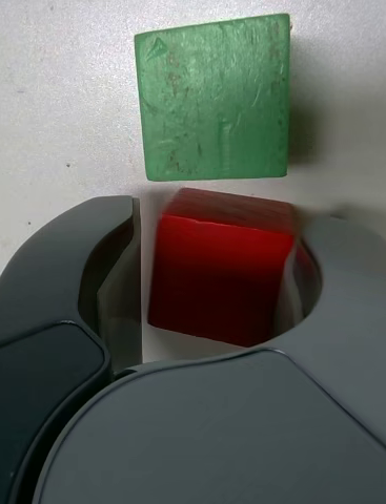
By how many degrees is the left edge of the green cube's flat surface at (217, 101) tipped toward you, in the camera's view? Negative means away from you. -6
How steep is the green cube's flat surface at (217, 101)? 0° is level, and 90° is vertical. 2°
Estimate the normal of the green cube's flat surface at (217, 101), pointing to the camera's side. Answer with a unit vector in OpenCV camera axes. x=-0.16, y=0.38, z=-0.91
